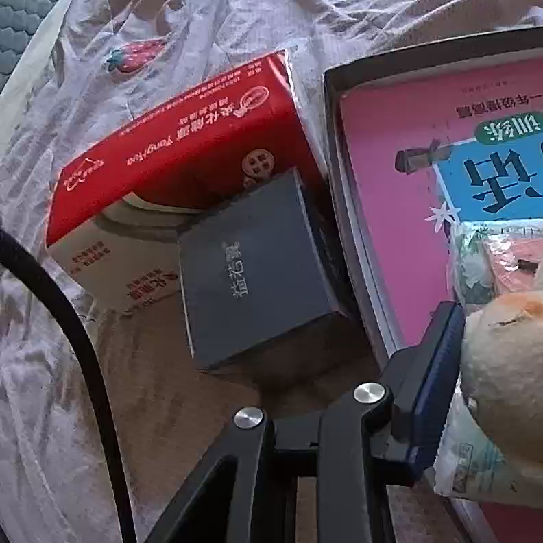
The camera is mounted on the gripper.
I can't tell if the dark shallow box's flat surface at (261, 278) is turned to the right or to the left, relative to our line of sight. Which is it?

Left

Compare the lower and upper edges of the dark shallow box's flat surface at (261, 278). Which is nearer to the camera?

Lower

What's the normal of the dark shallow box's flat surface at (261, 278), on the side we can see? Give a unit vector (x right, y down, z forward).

x=-0.46, y=-0.36, z=-0.81

